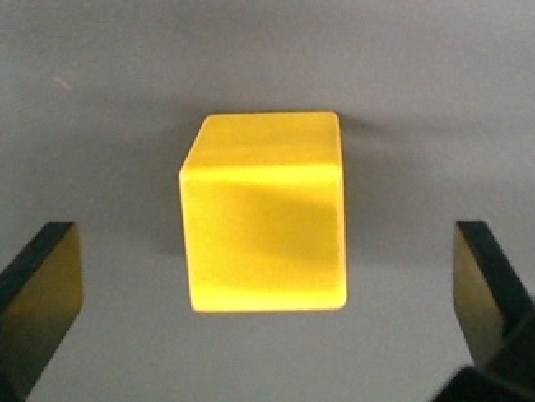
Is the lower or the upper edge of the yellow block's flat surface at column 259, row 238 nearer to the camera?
upper

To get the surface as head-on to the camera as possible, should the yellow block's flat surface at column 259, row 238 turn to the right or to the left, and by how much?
turn it 2° right

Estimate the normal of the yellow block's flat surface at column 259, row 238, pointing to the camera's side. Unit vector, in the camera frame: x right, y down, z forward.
(-0.02, 0.43, -0.90)

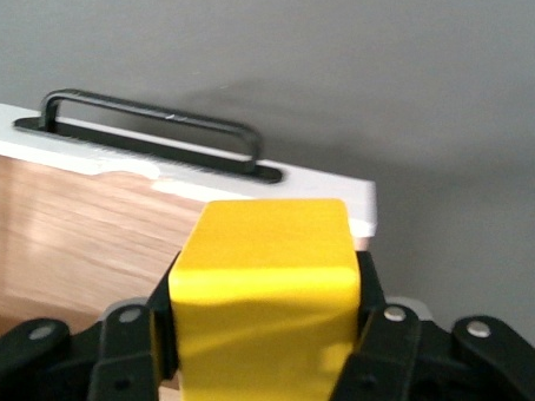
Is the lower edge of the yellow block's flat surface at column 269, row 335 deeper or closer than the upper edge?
deeper

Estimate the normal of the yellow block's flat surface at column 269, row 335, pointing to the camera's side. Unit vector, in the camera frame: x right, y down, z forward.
(0.02, 0.44, -0.90)

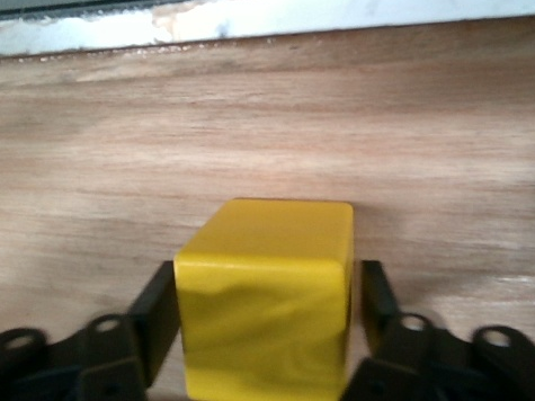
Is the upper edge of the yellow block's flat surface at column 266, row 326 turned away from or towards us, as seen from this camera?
towards

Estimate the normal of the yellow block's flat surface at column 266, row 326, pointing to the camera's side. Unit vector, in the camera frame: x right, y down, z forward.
(-0.18, 0.34, -0.92)

